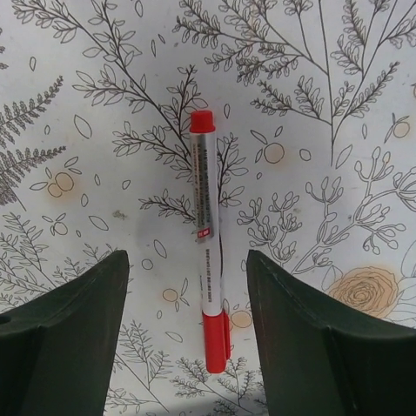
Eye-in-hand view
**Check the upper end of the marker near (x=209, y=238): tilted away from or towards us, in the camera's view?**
Towards

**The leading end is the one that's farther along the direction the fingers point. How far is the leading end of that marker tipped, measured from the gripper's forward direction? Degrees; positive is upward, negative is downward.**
66

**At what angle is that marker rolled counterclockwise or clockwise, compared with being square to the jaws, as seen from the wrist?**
5 degrees CCW

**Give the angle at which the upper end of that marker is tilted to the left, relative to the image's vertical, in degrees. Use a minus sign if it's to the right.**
4

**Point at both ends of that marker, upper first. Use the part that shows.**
(x=200, y=110) and (x=218, y=372)

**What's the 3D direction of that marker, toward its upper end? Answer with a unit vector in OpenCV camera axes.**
x=-0.06, y=-0.90, z=-0.43

